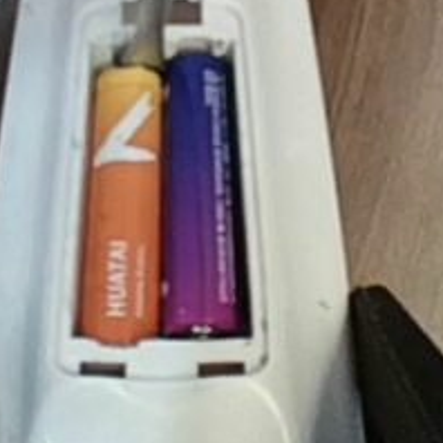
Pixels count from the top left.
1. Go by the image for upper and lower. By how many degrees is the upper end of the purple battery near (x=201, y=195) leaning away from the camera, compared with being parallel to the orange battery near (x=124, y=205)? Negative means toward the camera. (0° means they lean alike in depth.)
-2
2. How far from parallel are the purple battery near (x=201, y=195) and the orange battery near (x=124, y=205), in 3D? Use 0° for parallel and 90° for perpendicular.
2 deg
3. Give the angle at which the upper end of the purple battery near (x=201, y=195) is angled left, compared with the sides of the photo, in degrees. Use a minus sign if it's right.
1
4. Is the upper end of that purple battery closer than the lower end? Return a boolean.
False
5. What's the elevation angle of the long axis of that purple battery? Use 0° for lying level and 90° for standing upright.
30 deg
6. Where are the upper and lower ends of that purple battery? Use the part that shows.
(x=198, y=54) and (x=202, y=336)
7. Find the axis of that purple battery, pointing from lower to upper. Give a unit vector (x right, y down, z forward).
x=-0.03, y=-0.92, z=0.40
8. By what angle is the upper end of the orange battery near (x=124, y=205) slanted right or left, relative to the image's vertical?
2 deg right
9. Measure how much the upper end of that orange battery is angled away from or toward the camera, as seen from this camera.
27 deg away
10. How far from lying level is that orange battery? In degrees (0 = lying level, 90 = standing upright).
31 deg
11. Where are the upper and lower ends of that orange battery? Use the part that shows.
(x=128, y=67) and (x=120, y=344)
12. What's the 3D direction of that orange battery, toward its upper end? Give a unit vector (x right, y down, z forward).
x=-0.05, y=-0.91, z=0.42
